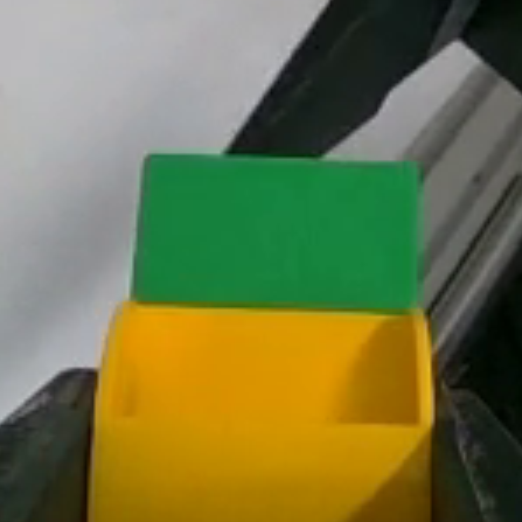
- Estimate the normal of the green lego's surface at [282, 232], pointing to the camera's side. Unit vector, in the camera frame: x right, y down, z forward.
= x=0.00, y=-0.49, z=-0.87
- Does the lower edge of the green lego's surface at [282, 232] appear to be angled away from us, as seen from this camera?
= No.
